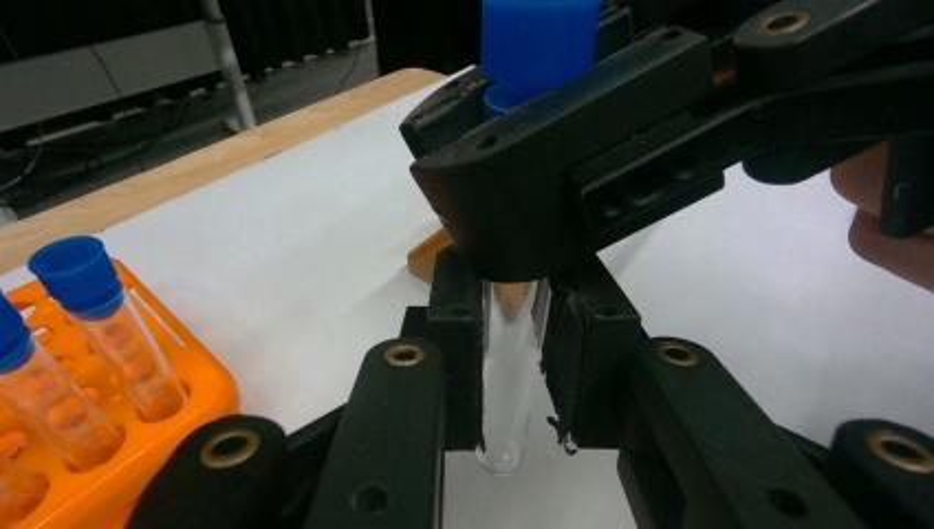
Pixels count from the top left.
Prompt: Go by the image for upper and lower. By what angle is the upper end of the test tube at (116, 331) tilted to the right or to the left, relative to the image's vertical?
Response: left by 34°

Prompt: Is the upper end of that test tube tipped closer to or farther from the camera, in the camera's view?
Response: closer

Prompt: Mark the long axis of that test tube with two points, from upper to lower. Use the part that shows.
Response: (56, 241) and (172, 415)

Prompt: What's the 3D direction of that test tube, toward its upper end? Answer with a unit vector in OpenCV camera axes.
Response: [0.09, -0.72, -0.69]

